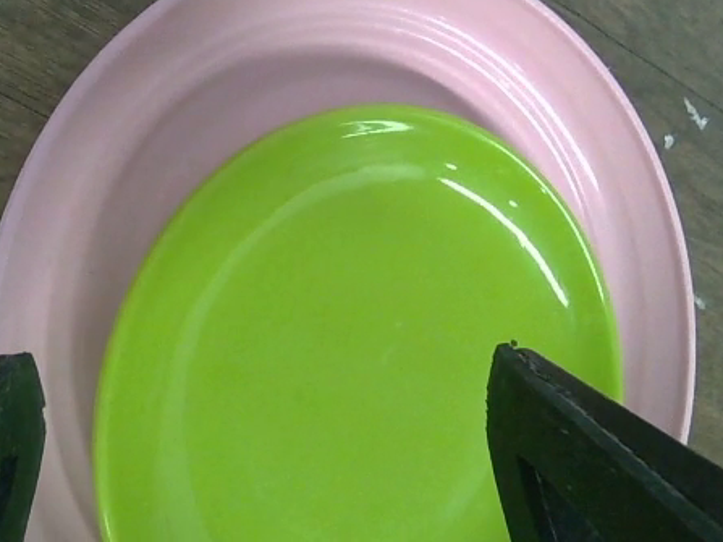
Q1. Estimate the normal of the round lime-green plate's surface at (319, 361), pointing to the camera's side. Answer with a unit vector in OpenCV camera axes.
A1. x=0.51, y=0.09, z=-0.86

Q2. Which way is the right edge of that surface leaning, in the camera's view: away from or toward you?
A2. away from me

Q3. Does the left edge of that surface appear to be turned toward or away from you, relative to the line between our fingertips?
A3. toward me

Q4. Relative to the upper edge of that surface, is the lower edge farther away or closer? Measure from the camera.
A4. farther away

